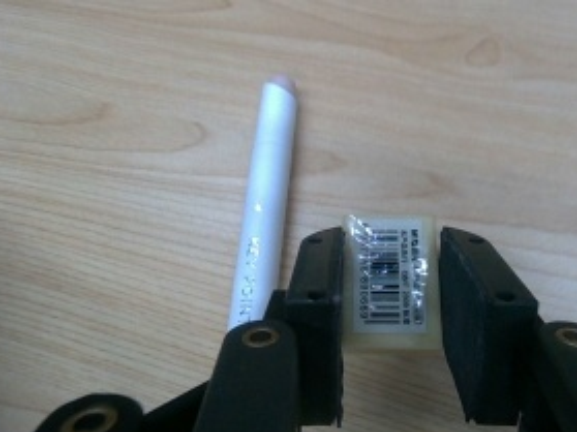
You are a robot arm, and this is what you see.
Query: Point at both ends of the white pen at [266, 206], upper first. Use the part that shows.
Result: [282, 76] and [250, 331]
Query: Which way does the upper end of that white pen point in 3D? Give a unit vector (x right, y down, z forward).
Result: x=0.09, y=-0.89, z=0.45
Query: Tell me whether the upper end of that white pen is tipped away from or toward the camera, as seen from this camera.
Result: away
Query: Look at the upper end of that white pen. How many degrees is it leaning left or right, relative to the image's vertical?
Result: right by 7°
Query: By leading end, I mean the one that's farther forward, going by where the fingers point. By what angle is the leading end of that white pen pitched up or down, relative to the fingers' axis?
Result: up by 49°
